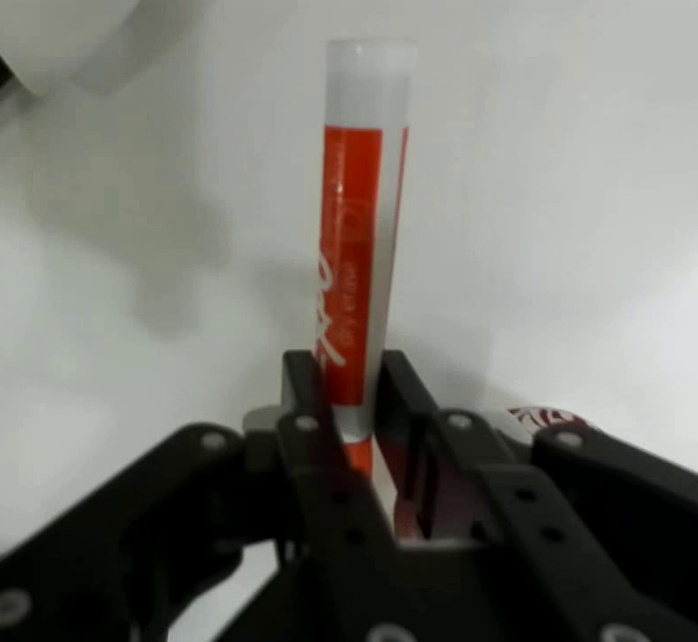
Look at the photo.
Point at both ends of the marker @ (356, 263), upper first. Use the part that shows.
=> (368, 39) and (346, 474)
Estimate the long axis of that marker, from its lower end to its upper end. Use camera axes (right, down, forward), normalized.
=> (0.04, -0.92, -0.40)
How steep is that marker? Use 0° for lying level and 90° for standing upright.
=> 1°.
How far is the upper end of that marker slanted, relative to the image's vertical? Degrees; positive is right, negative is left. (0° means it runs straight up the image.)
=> 3
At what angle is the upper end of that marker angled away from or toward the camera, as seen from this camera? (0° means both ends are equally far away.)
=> 20° toward.
